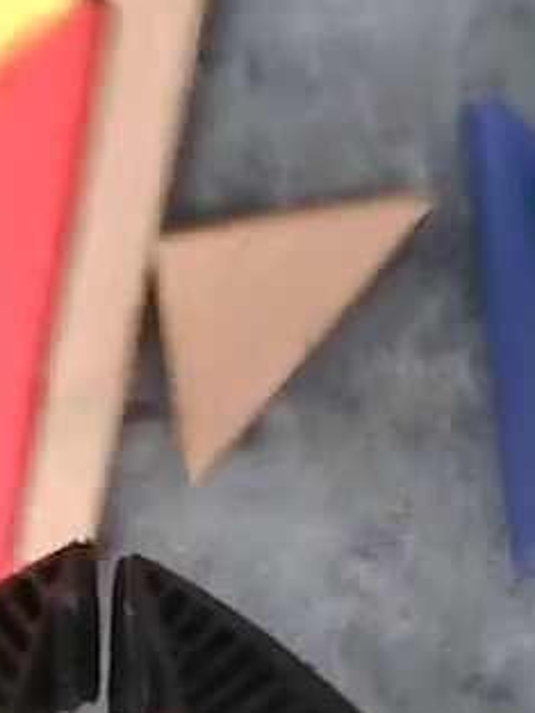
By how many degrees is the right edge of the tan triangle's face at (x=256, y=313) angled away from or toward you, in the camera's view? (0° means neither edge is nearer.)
5° away from me
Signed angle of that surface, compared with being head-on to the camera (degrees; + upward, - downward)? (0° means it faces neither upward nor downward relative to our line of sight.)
-14
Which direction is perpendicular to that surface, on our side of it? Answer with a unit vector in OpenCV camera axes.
(0.09, 0.28, -0.96)
